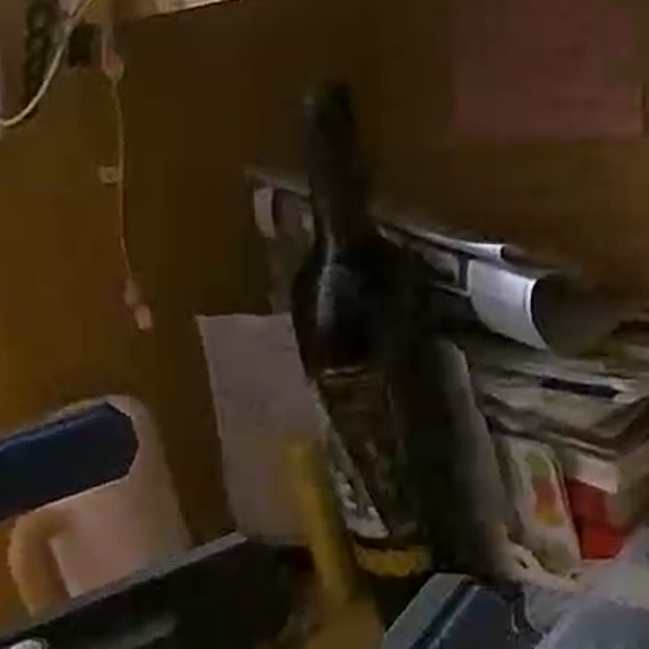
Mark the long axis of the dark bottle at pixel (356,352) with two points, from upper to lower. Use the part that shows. (333,84) and (407,615)
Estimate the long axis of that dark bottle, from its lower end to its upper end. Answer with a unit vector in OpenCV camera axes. x=-0.14, y=-0.99, z=-0.08
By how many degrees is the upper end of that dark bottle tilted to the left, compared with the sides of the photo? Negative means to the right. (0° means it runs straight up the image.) 8
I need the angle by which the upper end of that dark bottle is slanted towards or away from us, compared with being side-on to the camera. towards us by 7 degrees
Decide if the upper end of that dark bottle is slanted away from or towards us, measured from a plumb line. away from us
